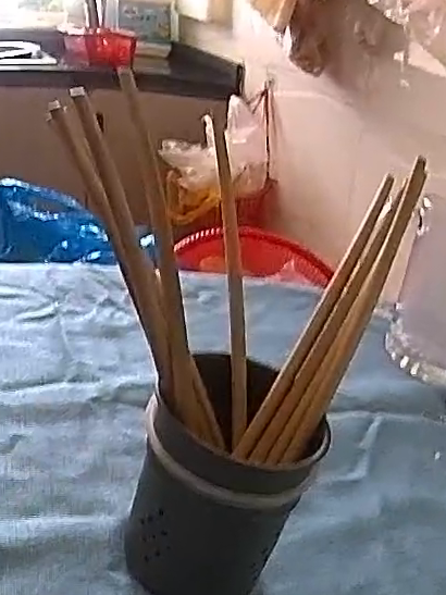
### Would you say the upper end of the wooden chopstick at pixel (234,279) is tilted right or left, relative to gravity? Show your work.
Ends: upper (215,115); lower (239,444)
Axis, lower to upper (right, down, forward): (-0.02, -1.00, 0.09)
Up: (0.21, -0.89, -0.41)
Result: Left

